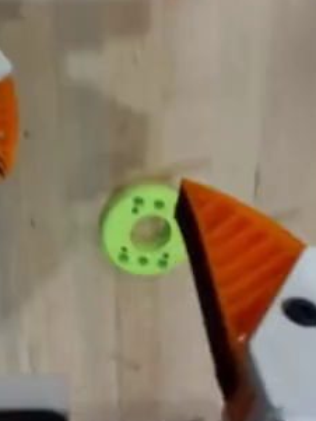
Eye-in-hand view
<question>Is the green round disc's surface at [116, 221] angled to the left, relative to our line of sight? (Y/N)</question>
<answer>N</answer>
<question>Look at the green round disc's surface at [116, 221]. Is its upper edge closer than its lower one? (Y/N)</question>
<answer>Y</answer>
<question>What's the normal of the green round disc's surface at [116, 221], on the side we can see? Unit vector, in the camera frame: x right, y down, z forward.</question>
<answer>(0.25, 0.37, -0.90)</answer>
